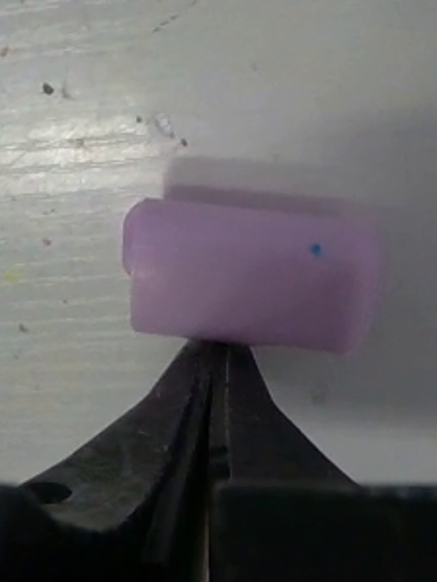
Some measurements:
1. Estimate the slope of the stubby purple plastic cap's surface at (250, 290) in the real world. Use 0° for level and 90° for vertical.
1°
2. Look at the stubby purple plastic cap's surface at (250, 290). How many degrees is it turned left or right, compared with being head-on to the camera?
5° left
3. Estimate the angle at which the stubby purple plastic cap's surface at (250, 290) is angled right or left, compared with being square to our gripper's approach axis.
5° left
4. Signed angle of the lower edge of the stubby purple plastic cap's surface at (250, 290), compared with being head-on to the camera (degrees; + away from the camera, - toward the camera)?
27
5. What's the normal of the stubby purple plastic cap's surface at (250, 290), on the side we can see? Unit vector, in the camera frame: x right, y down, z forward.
x=-0.12, y=0.46, z=-0.88
